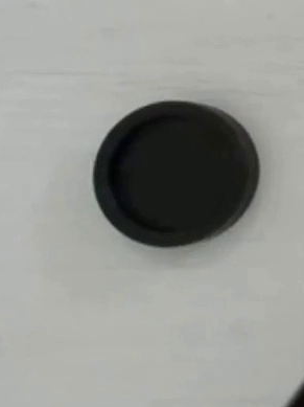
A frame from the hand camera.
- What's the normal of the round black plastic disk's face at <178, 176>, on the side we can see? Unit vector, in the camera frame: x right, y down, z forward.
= (-0.41, 0.04, -0.91)
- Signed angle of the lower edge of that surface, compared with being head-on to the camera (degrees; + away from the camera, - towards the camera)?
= 1
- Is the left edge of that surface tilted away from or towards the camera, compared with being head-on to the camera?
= away
